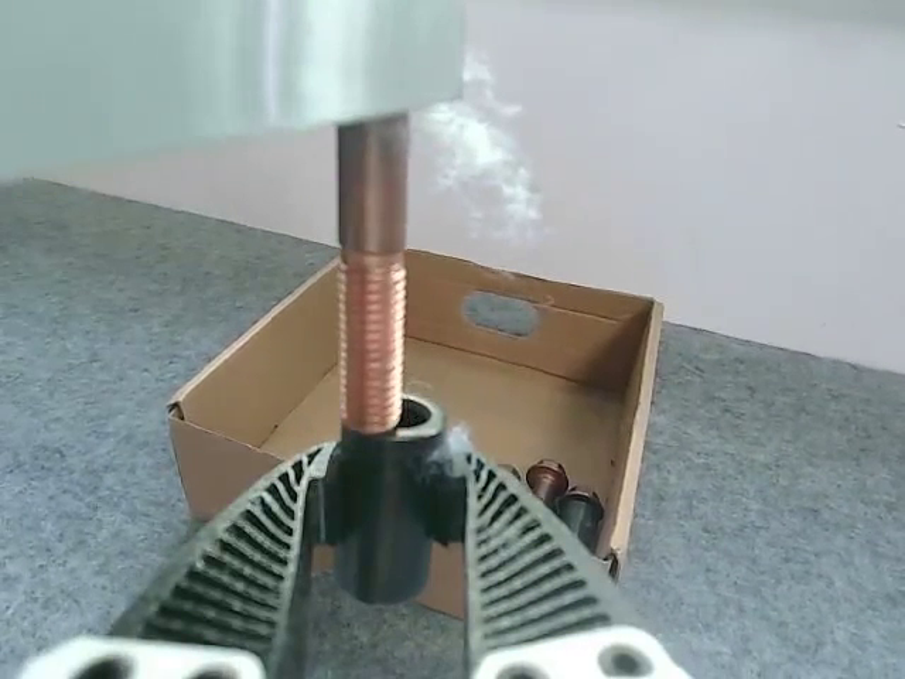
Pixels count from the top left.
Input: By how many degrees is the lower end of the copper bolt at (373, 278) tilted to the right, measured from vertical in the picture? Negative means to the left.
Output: 0
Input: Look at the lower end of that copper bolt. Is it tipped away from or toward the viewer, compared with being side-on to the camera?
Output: Away.
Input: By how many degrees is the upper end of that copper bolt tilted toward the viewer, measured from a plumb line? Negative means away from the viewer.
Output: -3
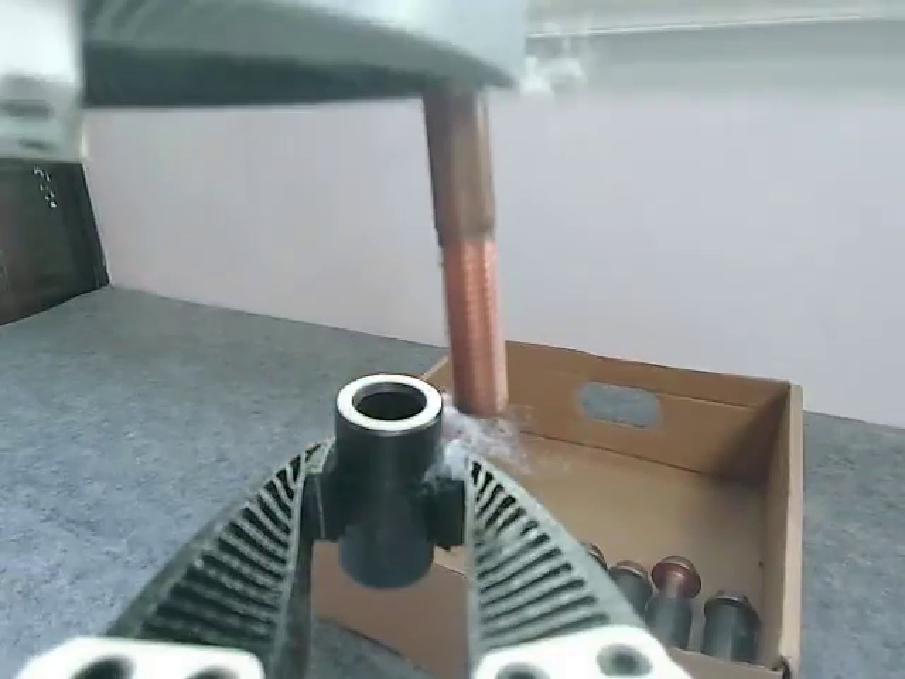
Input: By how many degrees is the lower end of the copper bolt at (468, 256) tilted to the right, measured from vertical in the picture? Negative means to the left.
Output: 5
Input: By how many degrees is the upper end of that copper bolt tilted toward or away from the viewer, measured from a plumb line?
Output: Away by 11 degrees.
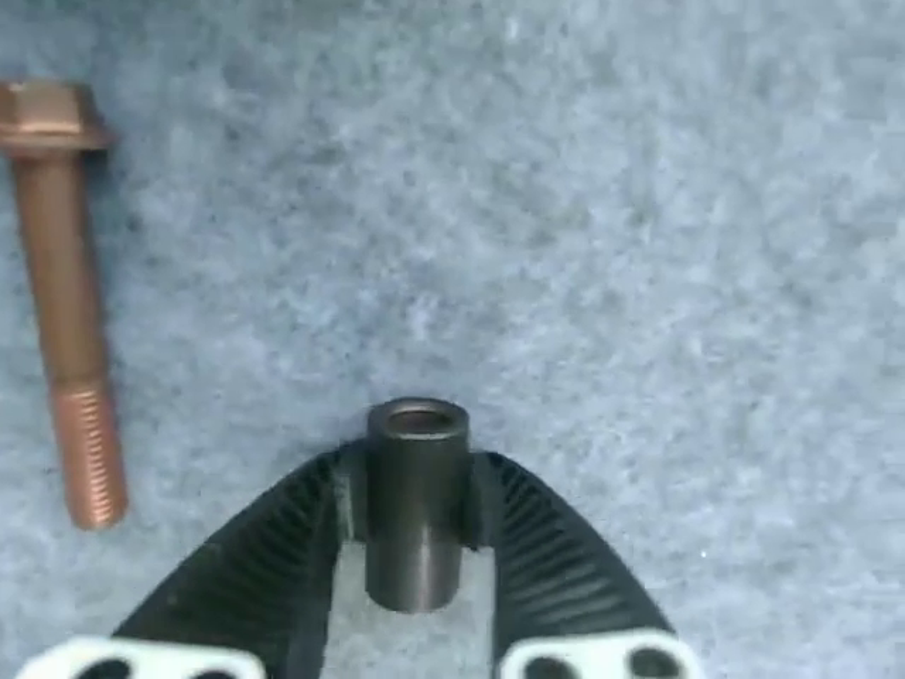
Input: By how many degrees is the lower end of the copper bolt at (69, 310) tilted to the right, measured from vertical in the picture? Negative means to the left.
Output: 7
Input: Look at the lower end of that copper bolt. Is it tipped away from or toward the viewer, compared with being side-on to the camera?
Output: Away.
